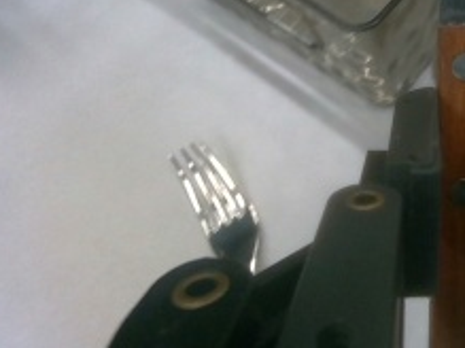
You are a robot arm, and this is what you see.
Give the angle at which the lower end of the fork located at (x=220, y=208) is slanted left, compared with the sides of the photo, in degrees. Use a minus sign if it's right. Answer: -29
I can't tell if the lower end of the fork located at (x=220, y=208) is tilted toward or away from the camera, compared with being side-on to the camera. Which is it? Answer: toward
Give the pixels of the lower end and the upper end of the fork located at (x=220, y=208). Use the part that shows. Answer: (x=255, y=271) and (x=186, y=145)
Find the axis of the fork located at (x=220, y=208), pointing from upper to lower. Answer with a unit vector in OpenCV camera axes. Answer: (0.42, 0.74, -0.53)
